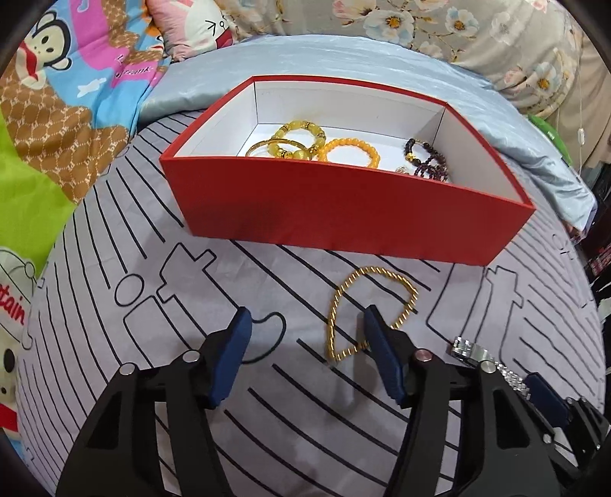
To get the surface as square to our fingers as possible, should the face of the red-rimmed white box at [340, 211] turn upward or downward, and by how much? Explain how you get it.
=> Normal (right, down, forward): x=-0.11, y=0.82, z=-0.56
Fingers: x=-0.01, y=-0.27, z=0.96
Result: turn it 40° upward
